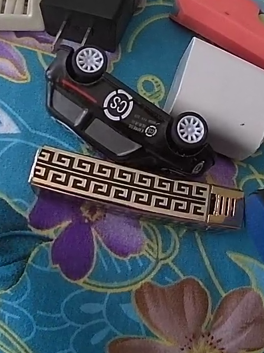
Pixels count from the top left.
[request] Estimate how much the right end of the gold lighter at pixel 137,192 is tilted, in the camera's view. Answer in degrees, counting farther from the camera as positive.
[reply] 13
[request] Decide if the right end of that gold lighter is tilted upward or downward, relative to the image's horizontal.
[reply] downward
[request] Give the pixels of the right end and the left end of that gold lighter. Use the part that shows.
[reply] 244,214 and 32,164
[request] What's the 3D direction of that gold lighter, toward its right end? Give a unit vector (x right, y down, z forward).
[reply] [0.96, 0.24, 0.16]
